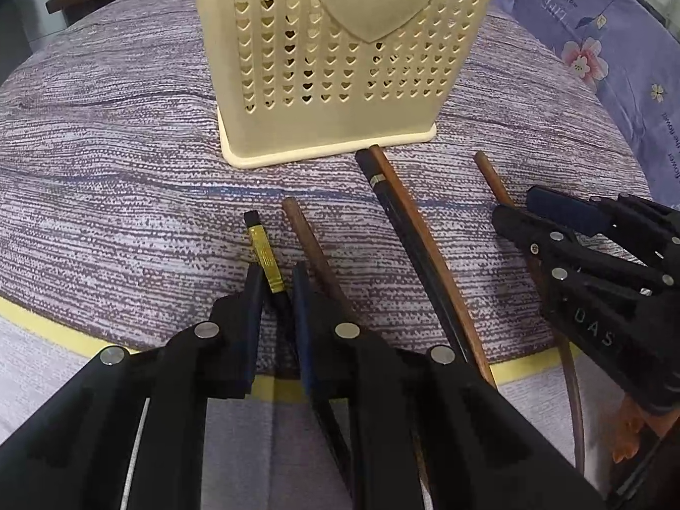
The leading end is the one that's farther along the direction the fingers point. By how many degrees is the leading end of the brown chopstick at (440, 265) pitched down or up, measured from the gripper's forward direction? 41° up.
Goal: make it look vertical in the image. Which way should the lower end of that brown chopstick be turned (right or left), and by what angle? Turn it 26° left.
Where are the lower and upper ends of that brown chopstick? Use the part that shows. (492, 388) and (372, 146)
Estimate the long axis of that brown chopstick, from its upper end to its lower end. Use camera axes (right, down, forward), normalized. [0.38, 0.88, -0.28]
